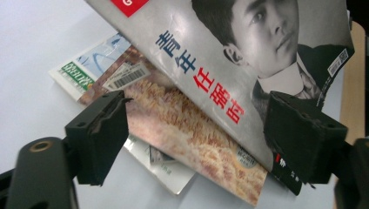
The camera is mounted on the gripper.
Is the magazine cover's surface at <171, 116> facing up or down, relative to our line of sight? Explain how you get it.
Normal (right, down, forward): [0.10, -0.47, -0.88]
Result: Up
